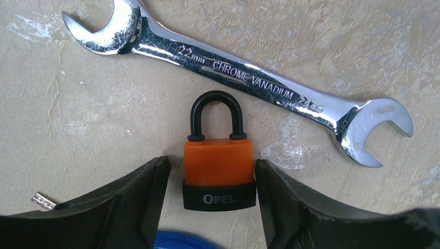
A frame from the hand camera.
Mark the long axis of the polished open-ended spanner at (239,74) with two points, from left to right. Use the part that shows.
(64,2) and (406,144)
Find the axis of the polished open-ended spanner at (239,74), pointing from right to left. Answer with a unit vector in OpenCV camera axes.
[-0.93, -0.35, -0.11]
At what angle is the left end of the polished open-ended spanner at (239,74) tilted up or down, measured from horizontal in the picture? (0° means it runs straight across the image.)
22° up
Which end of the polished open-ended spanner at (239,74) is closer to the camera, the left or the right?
Left
